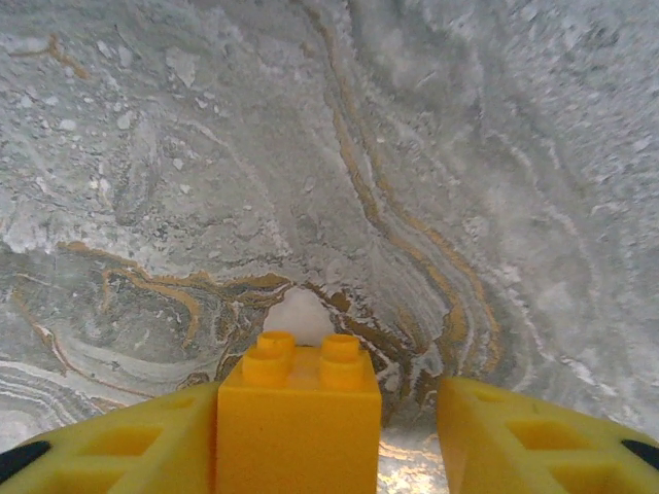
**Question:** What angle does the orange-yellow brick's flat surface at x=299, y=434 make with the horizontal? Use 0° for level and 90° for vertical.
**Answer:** 3°

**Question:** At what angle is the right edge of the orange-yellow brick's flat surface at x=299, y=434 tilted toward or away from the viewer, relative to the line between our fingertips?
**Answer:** Toward by 2°

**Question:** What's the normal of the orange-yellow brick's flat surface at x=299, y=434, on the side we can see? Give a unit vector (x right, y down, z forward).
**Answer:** x=-0.05, y=0.06, z=-1.00

